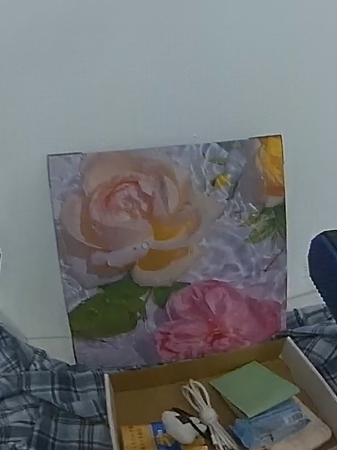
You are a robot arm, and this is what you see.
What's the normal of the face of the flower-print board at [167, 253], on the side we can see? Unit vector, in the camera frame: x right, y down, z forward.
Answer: (0.13, 0.20, -0.97)
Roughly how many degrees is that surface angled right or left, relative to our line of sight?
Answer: 8° right
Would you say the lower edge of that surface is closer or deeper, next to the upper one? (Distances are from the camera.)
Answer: deeper
